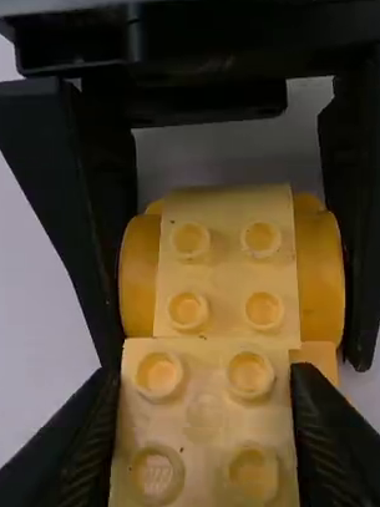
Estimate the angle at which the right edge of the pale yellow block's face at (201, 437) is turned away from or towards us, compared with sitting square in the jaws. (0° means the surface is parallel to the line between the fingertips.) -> 2 deg towards us
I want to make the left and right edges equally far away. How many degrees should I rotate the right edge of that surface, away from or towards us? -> turn it 4 deg away from us
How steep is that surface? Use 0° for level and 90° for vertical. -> 3 deg
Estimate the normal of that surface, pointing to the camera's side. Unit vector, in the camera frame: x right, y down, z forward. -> [-0.09, -0.39, -0.92]
